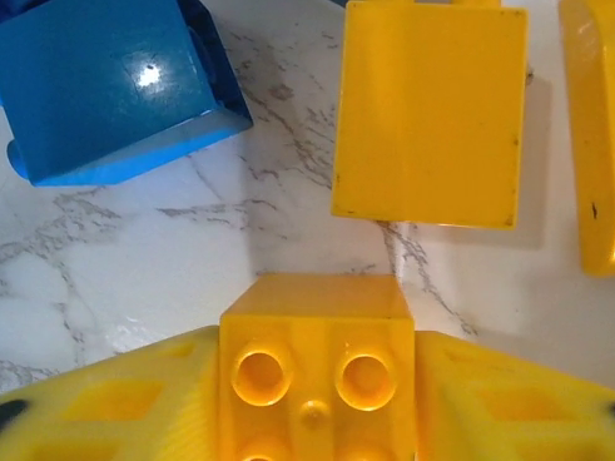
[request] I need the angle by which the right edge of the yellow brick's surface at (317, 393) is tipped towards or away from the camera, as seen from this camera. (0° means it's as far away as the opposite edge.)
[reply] towards the camera by 4°
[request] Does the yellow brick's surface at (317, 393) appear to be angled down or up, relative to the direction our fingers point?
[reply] up
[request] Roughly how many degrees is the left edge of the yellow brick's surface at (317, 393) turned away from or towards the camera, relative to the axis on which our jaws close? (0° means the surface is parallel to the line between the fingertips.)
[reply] away from the camera by 3°
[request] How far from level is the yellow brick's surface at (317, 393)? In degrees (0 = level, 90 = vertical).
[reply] 3°
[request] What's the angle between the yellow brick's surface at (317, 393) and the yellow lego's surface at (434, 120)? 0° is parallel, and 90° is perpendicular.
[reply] 2°
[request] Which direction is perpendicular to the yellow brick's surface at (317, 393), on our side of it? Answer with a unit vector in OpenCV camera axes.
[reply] [-0.08, 0.06, -0.99]
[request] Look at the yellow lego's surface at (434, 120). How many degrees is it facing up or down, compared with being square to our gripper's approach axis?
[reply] up by 28°
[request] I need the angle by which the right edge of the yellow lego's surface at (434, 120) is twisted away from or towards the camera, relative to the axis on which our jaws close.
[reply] towards the camera by 5°
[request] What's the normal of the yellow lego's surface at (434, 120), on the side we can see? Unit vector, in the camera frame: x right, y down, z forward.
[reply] [-0.11, 0.07, -0.99]
